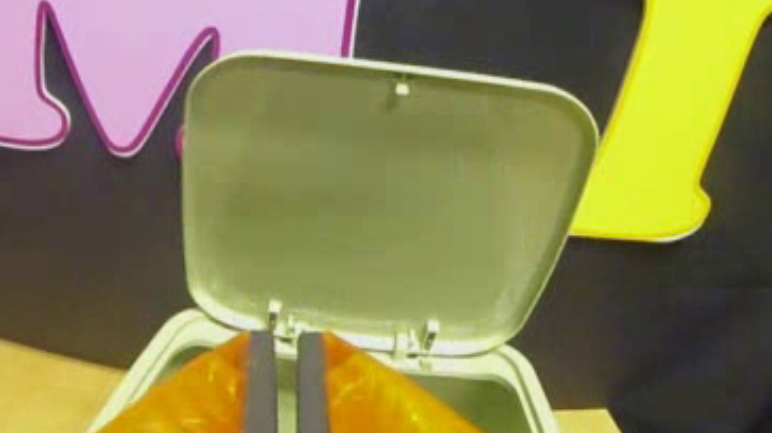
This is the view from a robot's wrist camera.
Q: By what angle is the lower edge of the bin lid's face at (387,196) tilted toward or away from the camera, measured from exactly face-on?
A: 34° away
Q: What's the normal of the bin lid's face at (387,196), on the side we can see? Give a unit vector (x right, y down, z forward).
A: [-0.01, 0.59, -0.81]
